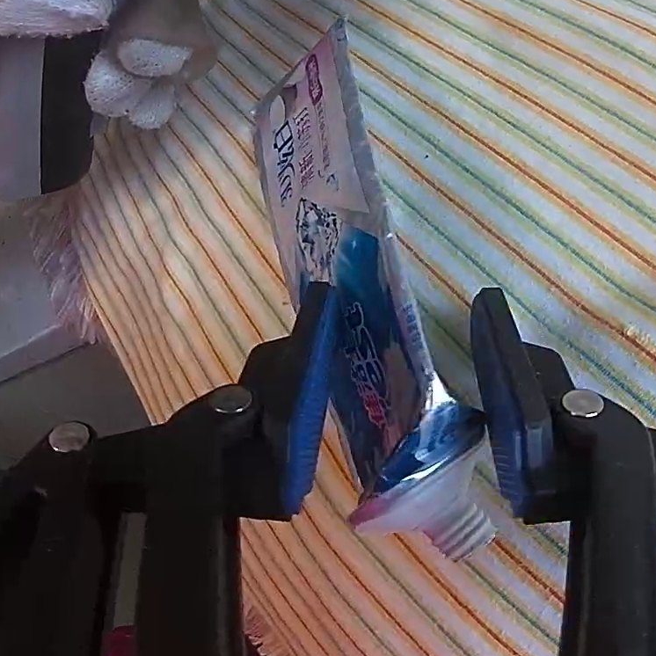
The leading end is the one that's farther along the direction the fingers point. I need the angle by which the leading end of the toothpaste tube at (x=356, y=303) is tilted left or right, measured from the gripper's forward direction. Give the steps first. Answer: Ends: upper (x=279, y=36); lower (x=447, y=562)
Axis, lower to upper (right, down, forward): x=-0.22, y=-0.83, z=0.50
Fingers: x=0.12, y=-0.55, z=0.83
Result: 20° left.
